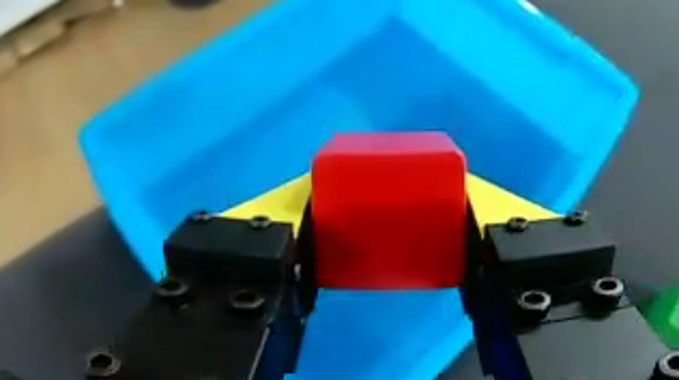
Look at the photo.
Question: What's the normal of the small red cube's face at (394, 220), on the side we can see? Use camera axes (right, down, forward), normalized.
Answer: (-0.15, 0.22, -0.96)

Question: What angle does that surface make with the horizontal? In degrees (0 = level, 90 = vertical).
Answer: 35°

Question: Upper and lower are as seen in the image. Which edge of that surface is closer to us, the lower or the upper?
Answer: the upper edge

